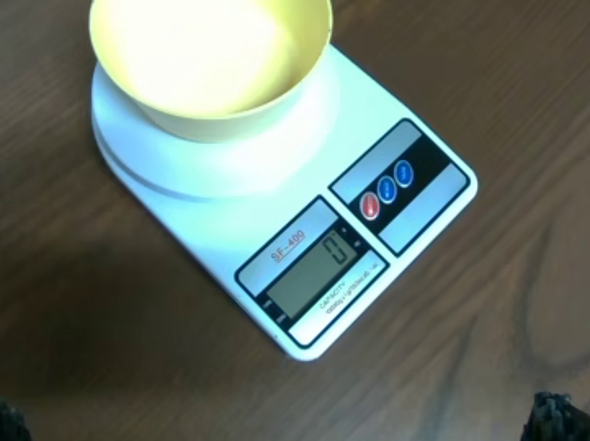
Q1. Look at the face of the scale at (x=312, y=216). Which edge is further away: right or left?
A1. the right edge

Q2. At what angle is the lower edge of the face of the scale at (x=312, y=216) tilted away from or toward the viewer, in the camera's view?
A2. toward the viewer by 18 degrees

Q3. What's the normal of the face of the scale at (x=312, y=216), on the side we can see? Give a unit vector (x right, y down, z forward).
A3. (0.13, -0.30, -0.95)

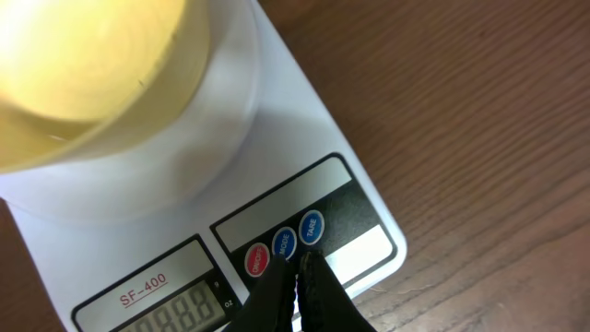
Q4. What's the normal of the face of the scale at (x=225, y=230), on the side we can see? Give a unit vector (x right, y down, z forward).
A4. (0.00, -0.05, -1.00)

